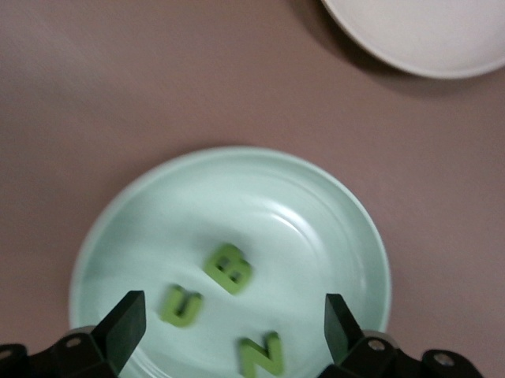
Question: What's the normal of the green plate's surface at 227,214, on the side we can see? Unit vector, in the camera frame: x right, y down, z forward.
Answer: x=0.15, y=0.12, z=-0.98

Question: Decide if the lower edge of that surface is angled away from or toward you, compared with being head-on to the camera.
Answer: Away from me.

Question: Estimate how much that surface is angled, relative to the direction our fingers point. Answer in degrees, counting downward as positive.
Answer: 3

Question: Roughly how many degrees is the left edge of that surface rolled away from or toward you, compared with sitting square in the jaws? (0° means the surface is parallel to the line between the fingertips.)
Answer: Toward me by 9 degrees.

